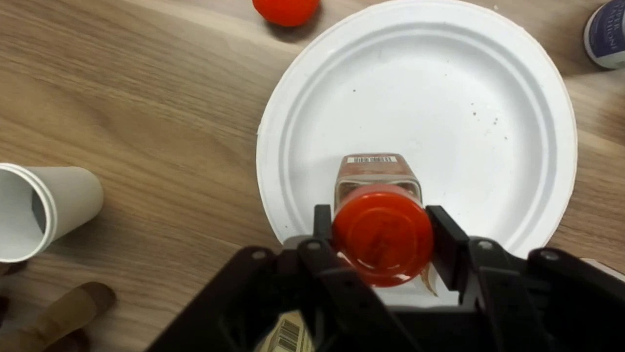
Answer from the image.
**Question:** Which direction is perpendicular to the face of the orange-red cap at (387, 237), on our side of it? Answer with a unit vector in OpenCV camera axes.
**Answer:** [-0.09, 0.12, -0.99]

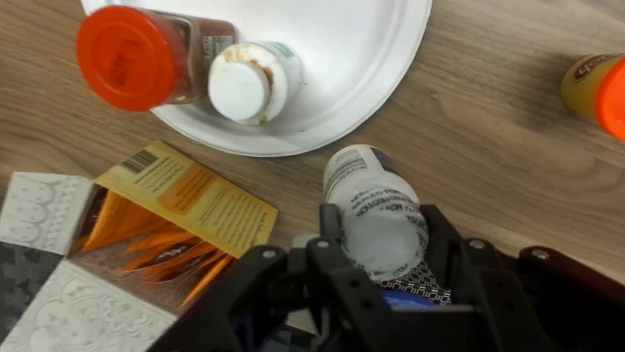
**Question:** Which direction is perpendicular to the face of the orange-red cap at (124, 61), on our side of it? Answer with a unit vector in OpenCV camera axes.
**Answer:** [-0.08, 0.37, -0.92]

